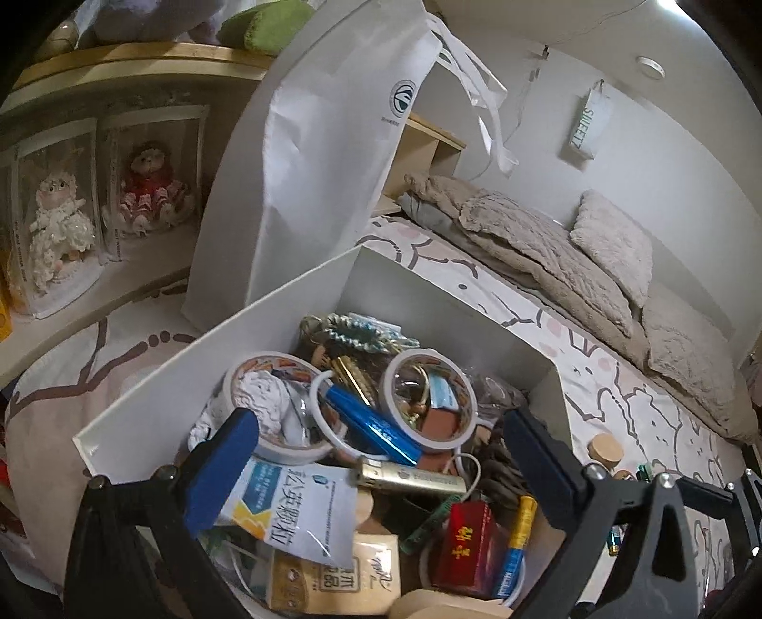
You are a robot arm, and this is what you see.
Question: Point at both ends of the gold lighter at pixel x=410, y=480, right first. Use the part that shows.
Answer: x=467, y=488 and x=355, y=470

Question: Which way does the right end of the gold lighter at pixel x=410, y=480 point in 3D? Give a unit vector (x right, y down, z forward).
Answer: [0.88, 0.39, 0.26]

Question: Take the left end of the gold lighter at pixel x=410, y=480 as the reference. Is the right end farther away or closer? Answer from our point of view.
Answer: Farther away

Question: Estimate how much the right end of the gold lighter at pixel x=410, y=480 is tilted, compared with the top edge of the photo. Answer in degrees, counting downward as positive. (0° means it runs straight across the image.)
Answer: 9

